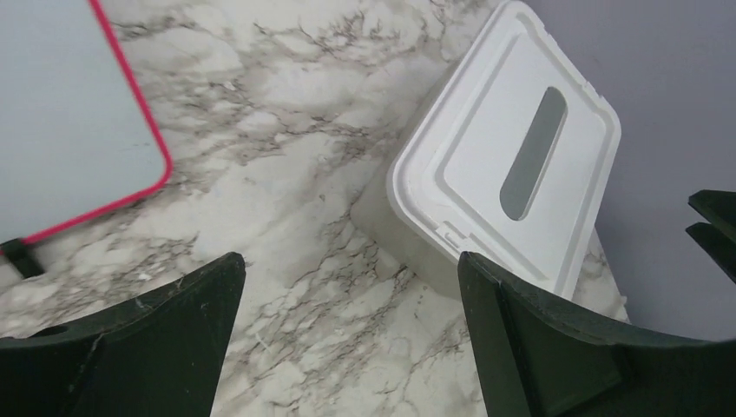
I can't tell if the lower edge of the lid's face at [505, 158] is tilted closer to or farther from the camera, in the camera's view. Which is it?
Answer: closer
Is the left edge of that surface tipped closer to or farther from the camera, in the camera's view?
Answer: closer
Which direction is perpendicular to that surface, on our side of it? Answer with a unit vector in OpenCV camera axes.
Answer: x=0.44, y=-0.19, z=-0.88
